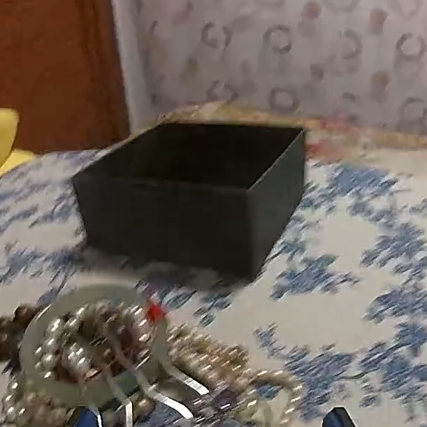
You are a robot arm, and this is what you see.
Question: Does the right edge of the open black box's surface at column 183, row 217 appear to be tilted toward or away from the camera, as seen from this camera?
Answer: Toward.

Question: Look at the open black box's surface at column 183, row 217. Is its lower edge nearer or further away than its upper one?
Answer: Further away.

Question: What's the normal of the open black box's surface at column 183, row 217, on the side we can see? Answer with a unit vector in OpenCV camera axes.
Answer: (-0.41, 0.47, -0.78)

